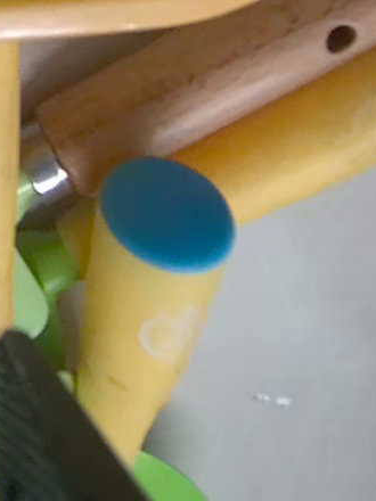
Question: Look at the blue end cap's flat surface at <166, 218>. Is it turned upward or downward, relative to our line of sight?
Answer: Up

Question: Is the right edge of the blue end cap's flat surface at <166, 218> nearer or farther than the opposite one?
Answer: Farther

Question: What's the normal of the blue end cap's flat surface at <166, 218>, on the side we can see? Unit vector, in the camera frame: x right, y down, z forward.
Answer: [0.20, -0.49, -0.85]

